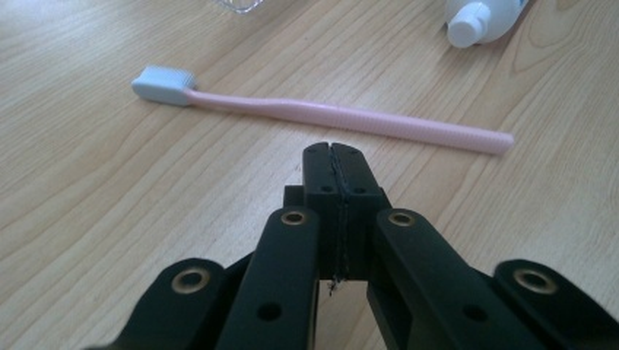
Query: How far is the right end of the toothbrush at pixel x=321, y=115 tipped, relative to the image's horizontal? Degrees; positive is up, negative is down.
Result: -9
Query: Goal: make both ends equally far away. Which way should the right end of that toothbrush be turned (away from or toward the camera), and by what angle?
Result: Turn it 1 degree away from the camera
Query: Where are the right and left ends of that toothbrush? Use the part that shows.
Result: x=512, y=145 and x=132, y=85
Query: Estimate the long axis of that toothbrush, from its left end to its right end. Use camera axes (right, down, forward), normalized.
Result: x=0.99, y=0.16, z=-0.02
